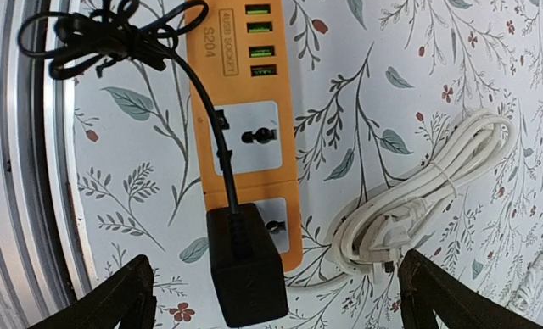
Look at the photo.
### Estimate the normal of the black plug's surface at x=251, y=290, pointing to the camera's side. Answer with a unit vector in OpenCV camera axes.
(0.25, 0.23, -0.94)

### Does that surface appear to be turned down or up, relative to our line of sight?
down

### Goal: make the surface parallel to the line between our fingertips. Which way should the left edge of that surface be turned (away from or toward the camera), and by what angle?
turn it away from the camera by 15°

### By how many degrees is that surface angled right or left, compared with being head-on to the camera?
right by 14°

